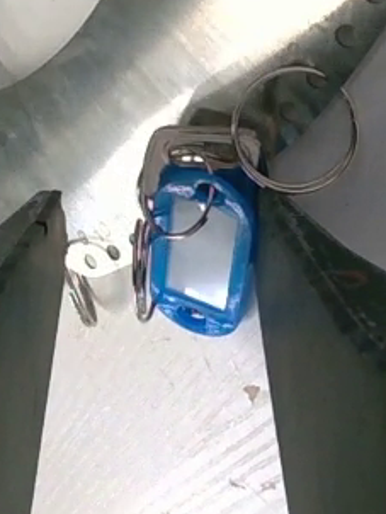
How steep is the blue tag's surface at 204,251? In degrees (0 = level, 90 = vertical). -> 15°
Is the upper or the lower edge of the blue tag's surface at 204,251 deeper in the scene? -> Lower
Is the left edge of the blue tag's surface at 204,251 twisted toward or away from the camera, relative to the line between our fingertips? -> Away
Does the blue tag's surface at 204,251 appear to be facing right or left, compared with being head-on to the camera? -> Left
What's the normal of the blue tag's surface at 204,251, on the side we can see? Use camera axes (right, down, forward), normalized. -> [-0.43, 0.41, -0.80]
